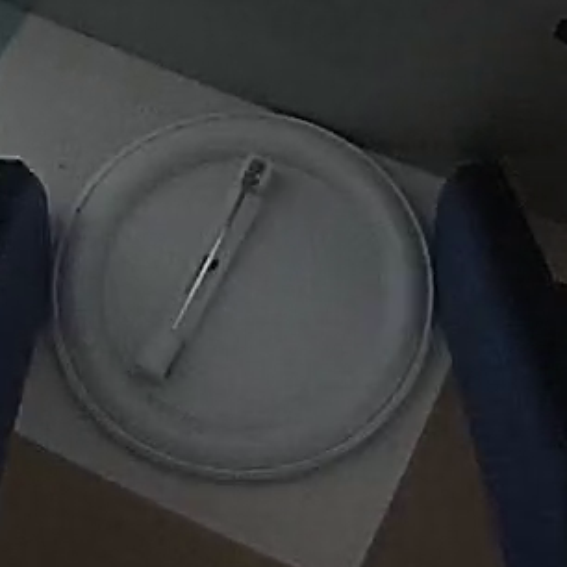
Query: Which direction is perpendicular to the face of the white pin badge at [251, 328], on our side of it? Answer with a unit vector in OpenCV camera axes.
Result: [0.05, -0.20, -0.98]
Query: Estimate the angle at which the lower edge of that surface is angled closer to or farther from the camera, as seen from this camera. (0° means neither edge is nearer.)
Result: 9° closer.
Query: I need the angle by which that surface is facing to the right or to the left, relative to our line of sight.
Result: 2° right.
